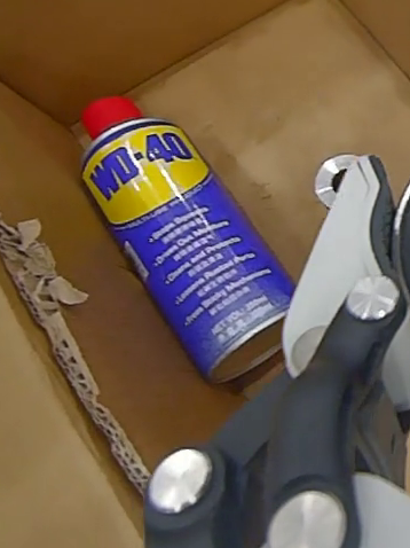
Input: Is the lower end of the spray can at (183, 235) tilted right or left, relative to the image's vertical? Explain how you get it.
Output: Ends: lower (260, 362); upper (103, 97)
Result: Right.
